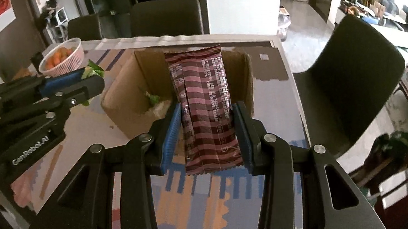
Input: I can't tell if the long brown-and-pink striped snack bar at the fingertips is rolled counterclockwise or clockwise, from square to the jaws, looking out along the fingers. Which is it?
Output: Counterclockwise
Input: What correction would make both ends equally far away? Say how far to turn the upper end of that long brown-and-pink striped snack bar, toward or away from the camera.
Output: Turn it 6 degrees toward the camera
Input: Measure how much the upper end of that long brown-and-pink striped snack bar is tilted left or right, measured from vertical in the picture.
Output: 11 degrees left
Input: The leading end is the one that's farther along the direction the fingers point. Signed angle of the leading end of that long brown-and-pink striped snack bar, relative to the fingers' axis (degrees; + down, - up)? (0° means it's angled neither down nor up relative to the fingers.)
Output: -53
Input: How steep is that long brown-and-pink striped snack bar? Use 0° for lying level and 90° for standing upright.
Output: 30 degrees
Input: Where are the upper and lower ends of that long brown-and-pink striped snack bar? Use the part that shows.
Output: [193, 48] and [218, 170]
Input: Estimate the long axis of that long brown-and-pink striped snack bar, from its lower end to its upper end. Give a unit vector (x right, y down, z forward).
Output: x=-0.19, y=-0.98, z=0.07
